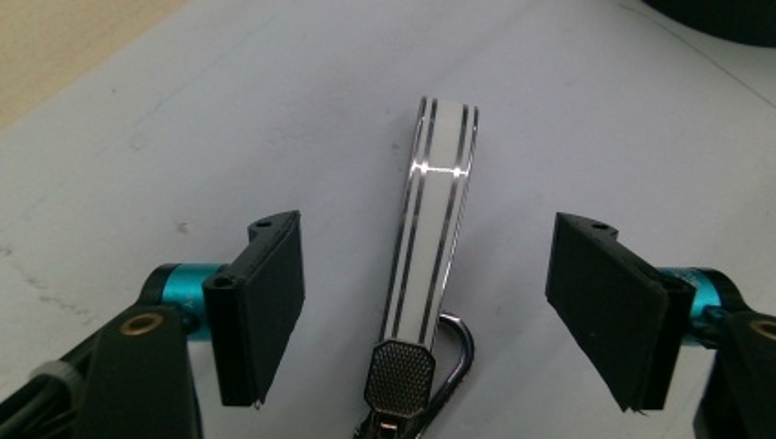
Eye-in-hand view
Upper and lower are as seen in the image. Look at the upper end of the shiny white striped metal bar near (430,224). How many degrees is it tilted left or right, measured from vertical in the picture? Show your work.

Ends: upper (457,103); lower (403,344)
Result: Right by 12 degrees

